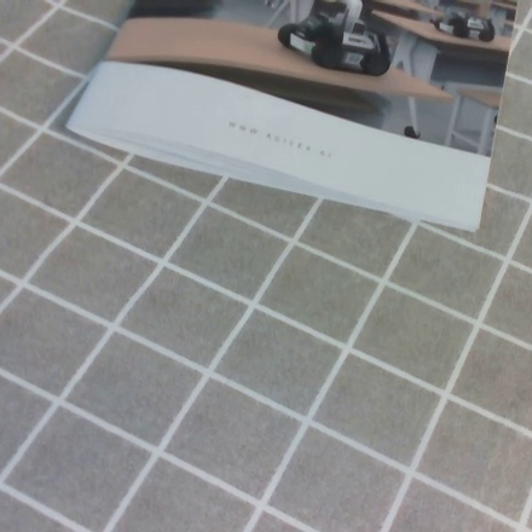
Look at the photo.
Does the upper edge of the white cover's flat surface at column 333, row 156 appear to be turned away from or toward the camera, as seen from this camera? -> Away
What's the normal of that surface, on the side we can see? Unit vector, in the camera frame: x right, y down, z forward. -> [0.04, -0.48, -0.88]
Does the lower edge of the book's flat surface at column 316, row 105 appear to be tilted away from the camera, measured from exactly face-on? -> No
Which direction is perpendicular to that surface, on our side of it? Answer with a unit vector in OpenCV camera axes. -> [0.04, -0.49, -0.87]
